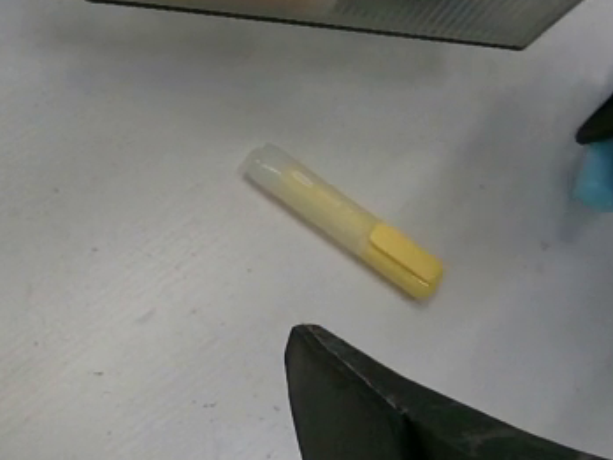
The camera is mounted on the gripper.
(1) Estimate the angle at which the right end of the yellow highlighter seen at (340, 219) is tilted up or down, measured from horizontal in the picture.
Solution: down by 35°
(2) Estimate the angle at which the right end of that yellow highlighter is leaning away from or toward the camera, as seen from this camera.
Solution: away by 1°
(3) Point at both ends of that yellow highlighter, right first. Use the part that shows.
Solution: (438, 288) and (249, 155)
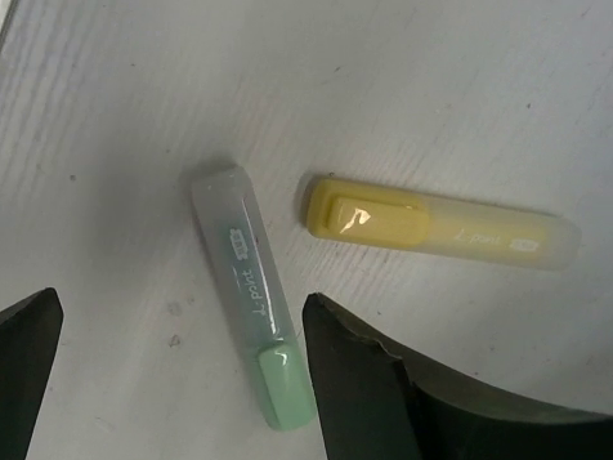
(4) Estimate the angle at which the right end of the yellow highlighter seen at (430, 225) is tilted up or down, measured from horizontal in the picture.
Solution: down by 9°
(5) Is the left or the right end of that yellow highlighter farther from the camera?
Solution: right
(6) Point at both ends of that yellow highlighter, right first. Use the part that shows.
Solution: (578, 248) and (308, 206)
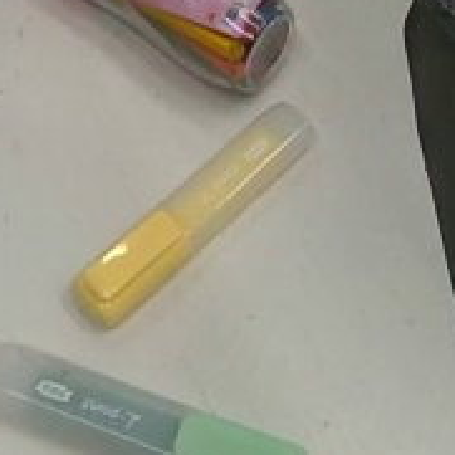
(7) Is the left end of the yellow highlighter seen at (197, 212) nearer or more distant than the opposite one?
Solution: nearer
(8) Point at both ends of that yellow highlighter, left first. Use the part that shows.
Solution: (84, 311) and (304, 116)
